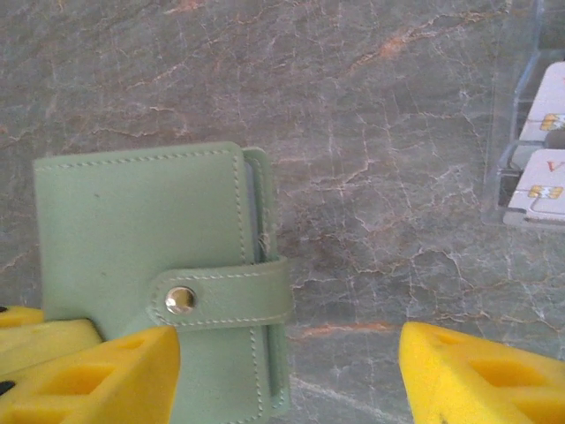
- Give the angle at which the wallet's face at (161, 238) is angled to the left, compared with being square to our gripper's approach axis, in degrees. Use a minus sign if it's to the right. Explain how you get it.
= Normal (right, down, forward): [0.02, 0.13, -0.99]
Fingers: [0.01, -0.44, 0.90]
Result: -2
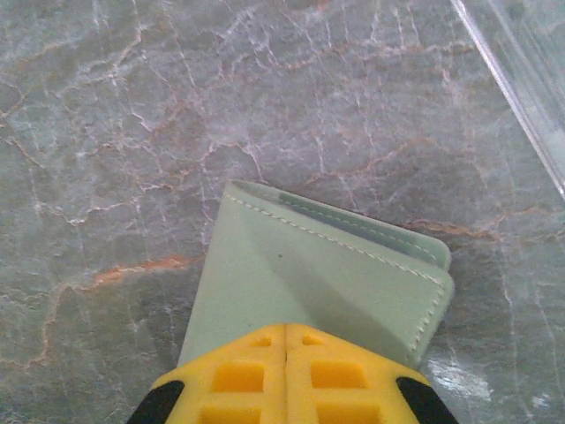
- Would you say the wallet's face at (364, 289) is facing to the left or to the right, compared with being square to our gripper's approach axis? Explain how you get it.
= Normal (right, down, forward): [-0.52, -0.03, -0.86]
Fingers: [0.01, -0.44, 0.90]
Result: to the left
